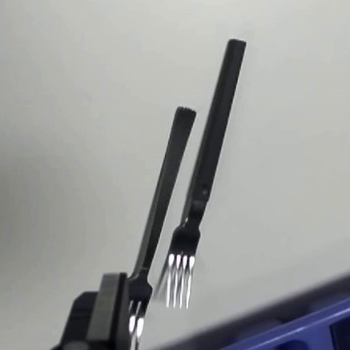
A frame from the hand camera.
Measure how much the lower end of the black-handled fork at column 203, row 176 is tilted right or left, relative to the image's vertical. 15 degrees left.
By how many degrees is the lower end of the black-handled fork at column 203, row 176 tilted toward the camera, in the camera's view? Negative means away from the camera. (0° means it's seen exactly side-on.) -15
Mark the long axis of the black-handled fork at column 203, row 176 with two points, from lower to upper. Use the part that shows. column 169, row 306 and column 239, row 40
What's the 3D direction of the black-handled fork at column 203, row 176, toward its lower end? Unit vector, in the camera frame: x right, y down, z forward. (-0.23, 0.94, 0.25)
